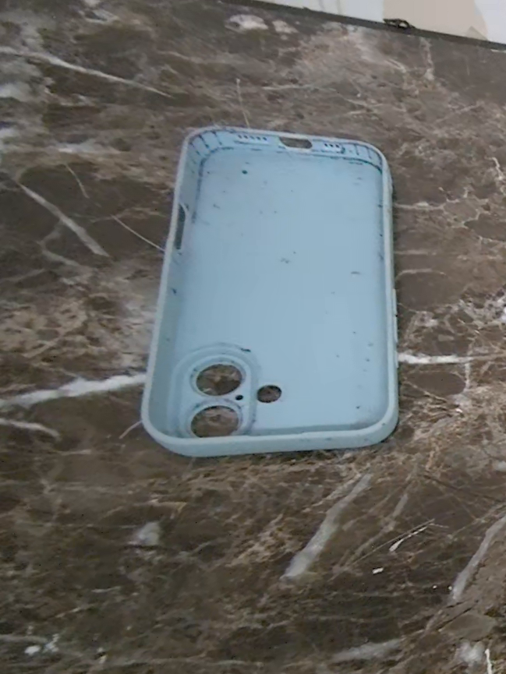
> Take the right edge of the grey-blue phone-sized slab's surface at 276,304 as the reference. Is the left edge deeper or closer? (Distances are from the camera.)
deeper
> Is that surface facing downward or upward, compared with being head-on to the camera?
up
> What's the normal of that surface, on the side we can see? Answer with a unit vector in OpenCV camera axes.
[-0.31, -0.56, -0.77]
